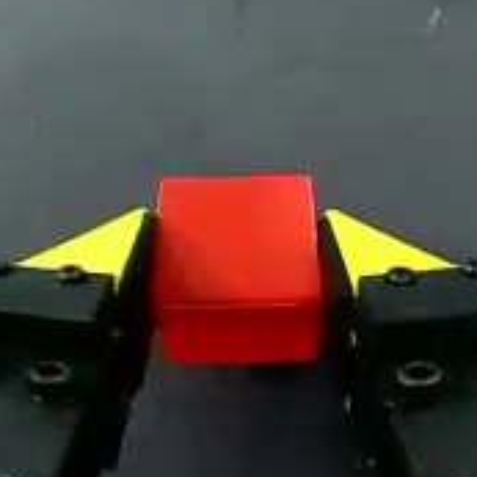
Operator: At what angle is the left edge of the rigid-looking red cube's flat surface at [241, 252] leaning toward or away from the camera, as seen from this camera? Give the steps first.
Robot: Normal (right, down, forward): [0.01, -0.56, -0.83]
Result: 1° toward
